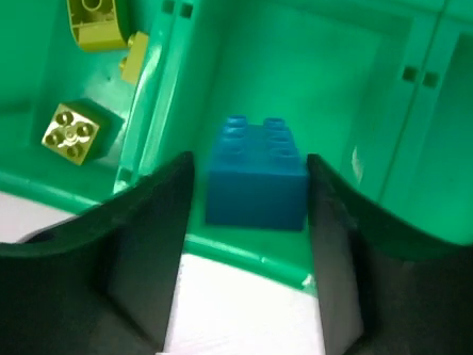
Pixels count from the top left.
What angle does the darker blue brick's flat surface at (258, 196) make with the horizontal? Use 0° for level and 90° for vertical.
12°
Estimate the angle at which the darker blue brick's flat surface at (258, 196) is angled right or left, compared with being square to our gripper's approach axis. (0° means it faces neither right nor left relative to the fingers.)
0°
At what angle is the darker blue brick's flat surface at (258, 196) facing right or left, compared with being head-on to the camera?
left by 1°
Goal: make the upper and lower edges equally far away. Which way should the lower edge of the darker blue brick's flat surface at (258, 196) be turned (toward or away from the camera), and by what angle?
turn it toward the camera by 29°
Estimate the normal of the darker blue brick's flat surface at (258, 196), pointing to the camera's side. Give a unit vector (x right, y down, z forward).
x=-0.06, y=0.44, z=-0.89
